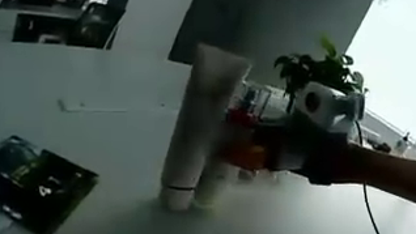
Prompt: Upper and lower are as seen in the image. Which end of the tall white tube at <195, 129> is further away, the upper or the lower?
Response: the lower end

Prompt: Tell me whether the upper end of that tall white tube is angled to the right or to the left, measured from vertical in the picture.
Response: to the right

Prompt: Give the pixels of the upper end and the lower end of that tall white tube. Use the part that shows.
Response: <224, 51> and <171, 209>

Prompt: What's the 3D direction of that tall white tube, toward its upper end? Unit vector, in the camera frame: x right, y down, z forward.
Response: (0.32, -0.91, -0.28)

